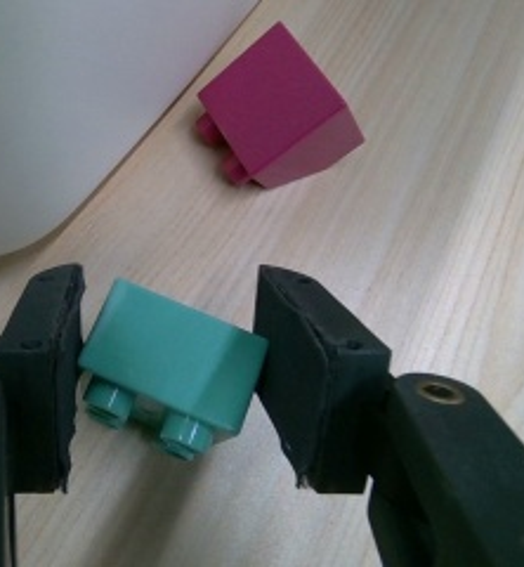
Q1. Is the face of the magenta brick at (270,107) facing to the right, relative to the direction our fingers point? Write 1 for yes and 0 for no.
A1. 0

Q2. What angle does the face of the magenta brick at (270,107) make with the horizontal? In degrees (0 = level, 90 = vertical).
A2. 43°

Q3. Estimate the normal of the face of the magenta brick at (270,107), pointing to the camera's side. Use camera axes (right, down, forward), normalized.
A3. [-0.31, -0.04, -0.95]

